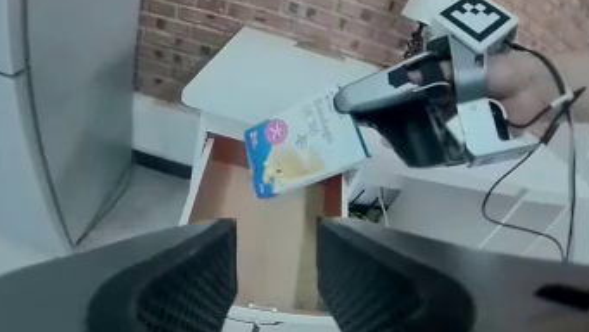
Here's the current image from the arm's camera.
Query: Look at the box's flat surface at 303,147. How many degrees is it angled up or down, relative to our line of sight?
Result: 4 degrees up
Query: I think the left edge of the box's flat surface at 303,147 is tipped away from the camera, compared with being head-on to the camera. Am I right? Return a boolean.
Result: true
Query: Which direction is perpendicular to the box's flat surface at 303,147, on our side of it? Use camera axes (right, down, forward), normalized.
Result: [-0.43, -0.01, -0.90]
